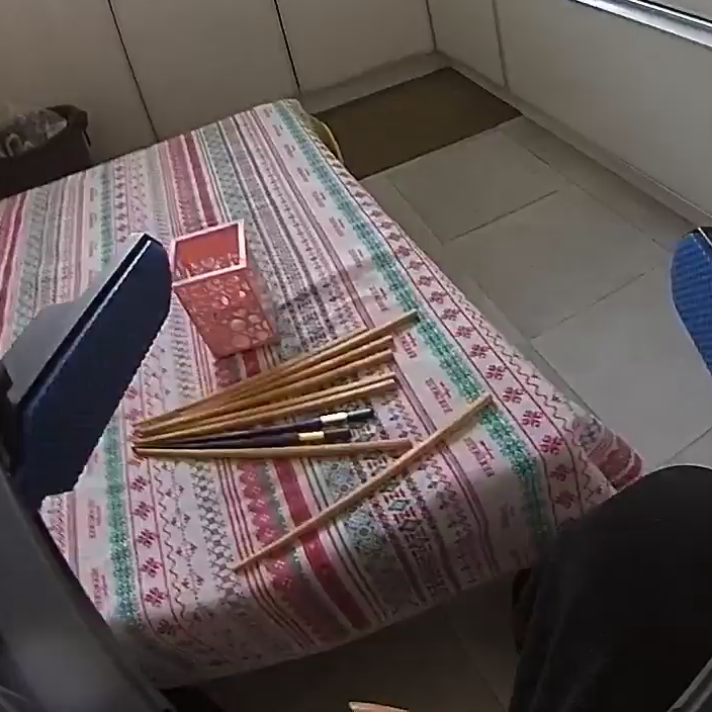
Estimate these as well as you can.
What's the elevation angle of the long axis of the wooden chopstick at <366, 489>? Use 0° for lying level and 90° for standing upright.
0 degrees
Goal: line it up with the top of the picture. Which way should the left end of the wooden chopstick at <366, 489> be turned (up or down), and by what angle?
Turn it up by 34 degrees
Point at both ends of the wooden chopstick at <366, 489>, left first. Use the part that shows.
<234, 570> and <492, 397>
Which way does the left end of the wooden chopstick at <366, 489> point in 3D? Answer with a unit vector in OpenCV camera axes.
(-0.81, 0.55, -0.23)
